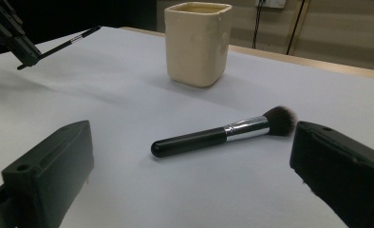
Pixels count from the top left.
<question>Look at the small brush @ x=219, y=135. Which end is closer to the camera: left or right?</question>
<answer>The left end</answer>
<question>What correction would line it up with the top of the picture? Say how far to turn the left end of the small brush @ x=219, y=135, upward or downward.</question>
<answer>Turn it 13° upward</answer>
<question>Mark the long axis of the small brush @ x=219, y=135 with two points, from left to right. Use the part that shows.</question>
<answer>x=151, y=151 and x=295, y=117</answer>
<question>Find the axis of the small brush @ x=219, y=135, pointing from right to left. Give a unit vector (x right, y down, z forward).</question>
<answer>x=-0.95, y=0.20, z=-0.23</answer>
